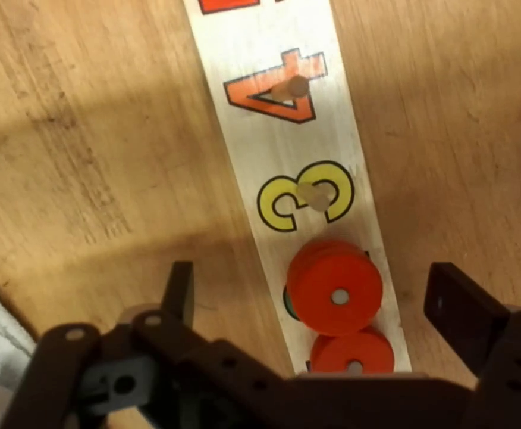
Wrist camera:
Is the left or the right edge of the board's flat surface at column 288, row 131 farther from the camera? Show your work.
Normal (right, down, forward): x=0.09, y=0.23, z=-0.97
Result: the right edge

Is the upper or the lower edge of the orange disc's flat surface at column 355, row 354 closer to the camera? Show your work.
Normal (right, down, forward): x=0.04, y=0.20, z=-0.98
Result: the upper edge

